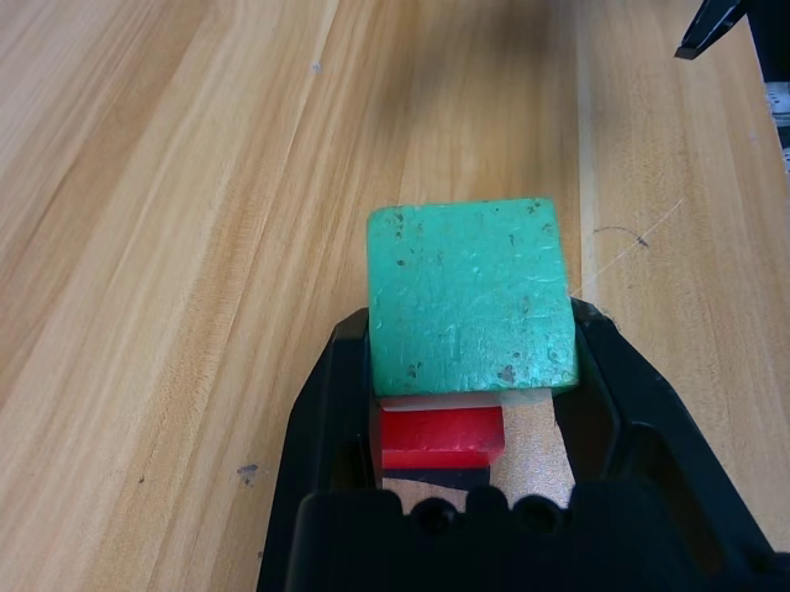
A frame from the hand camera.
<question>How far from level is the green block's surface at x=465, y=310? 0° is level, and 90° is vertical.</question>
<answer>7°.</answer>
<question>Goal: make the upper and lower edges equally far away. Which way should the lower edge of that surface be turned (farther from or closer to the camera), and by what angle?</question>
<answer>Turn it farther from the camera by 16°.</answer>
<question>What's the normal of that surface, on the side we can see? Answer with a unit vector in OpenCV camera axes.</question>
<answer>x=-0.08, y=-0.31, z=-0.95</answer>
